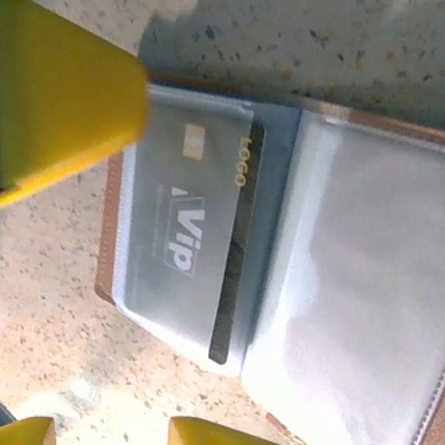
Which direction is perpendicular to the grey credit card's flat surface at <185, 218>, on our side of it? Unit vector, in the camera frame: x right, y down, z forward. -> (-0.60, 0.16, -0.78)
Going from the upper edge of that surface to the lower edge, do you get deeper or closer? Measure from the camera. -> deeper
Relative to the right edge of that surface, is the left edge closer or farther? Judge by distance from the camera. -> farther
